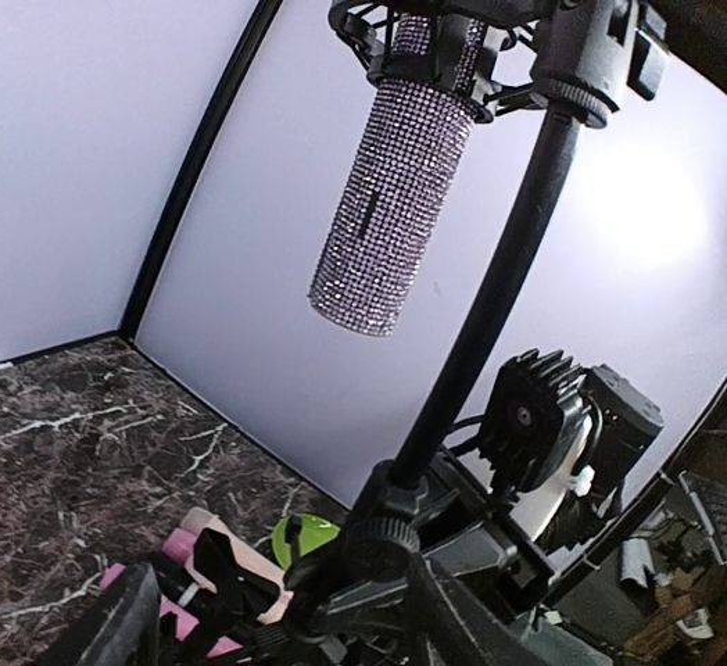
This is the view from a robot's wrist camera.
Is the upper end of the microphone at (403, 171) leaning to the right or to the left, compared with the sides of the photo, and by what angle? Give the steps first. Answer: Ends: upper (454, 12); lower (346, 328)
Result: 19 deg right.
